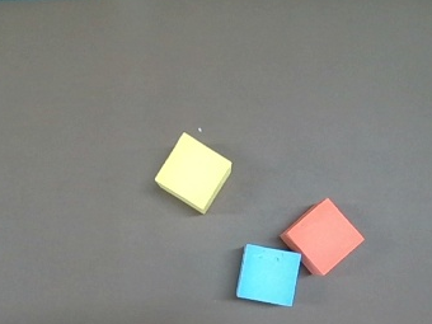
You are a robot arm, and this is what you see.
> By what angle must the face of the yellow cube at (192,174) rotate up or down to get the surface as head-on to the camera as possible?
turn it 10 degrees down
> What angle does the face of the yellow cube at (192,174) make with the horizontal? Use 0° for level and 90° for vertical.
1 degree
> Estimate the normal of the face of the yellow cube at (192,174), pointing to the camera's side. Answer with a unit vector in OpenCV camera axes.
x=-0.02, y=-0.19, z=-0.98
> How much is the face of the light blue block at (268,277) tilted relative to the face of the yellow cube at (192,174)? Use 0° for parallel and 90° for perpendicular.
2 degrees
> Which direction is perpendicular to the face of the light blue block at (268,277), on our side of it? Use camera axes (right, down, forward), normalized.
x=-0.05, y=-0.20, z=-0.98
